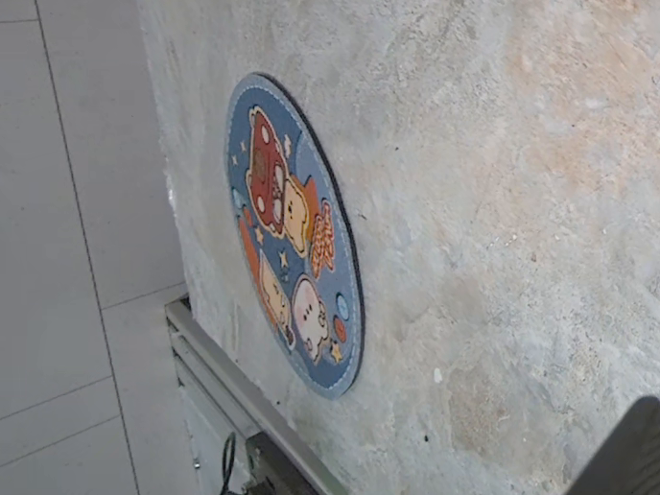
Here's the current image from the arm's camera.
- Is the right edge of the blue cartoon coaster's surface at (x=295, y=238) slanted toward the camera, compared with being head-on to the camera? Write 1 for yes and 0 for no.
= 1
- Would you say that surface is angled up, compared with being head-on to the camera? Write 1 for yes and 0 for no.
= 0
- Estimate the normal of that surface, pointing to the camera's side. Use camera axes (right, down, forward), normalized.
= x=-0.91, y=0.29, z=-0.28
